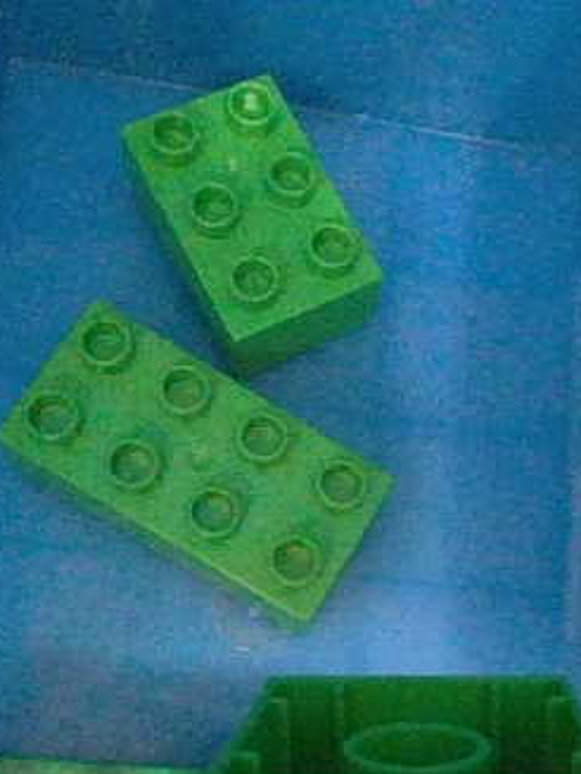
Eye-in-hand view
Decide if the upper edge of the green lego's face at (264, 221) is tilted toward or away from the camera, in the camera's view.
Away.
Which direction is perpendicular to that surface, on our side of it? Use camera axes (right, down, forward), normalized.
[0.09, -0.32, -0.94]
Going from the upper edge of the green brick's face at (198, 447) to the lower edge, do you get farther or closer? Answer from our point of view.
Closer.
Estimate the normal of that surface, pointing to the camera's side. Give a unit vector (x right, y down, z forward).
[0.02, -0.34, -0.94]
